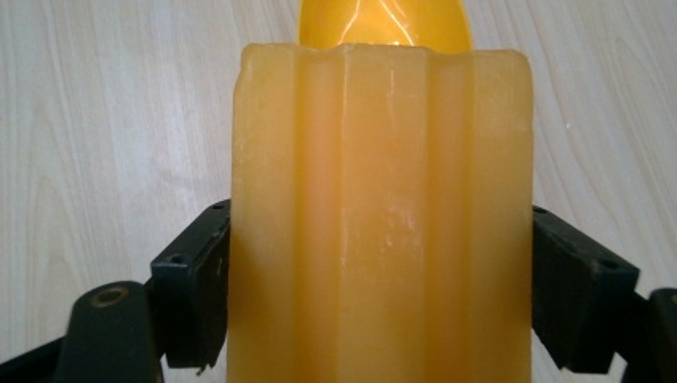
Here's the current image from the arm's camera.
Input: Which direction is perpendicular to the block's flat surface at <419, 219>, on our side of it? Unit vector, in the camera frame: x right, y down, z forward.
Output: x=0.05, y=0.01, z=-1.00
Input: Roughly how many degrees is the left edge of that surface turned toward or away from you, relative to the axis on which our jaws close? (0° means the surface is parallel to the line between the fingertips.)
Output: 2° toward
